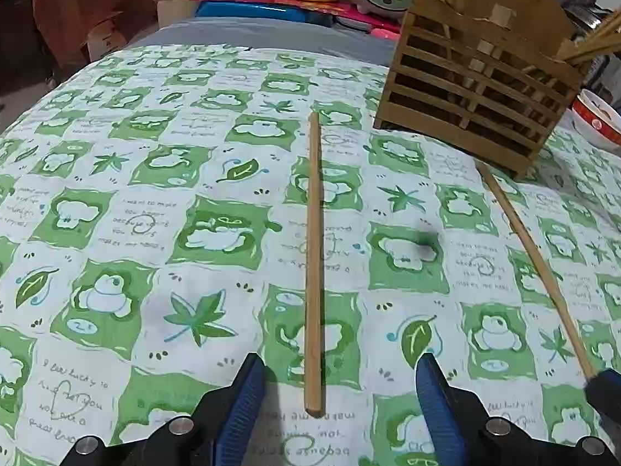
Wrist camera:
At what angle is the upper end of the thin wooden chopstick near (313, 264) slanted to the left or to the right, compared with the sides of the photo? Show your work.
Ends: upper (316, 112); lower (314, 416)
Result: 0°
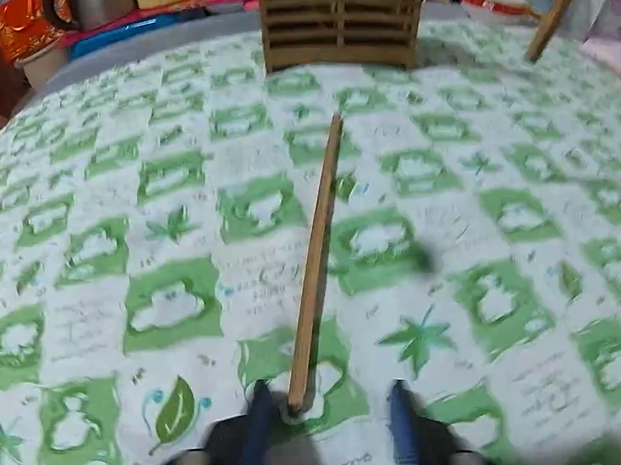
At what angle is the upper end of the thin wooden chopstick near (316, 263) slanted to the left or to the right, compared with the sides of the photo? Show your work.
Ends: upper (338, 112); lower (296, 416)
Result: right by 8°
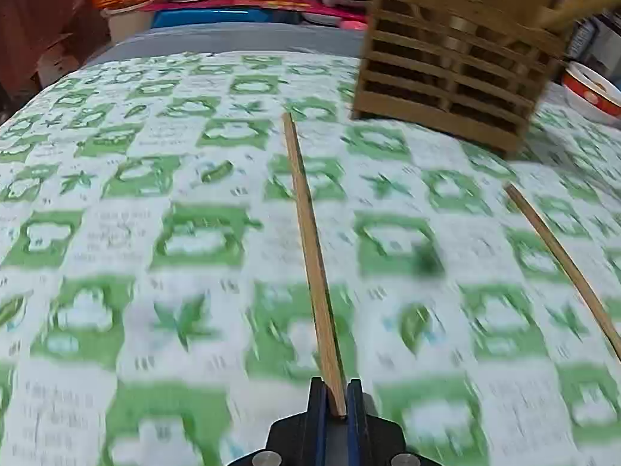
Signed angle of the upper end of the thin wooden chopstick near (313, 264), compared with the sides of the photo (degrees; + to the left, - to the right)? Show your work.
Ends: upper (288, 112); lower (341, 417)
Result: 10
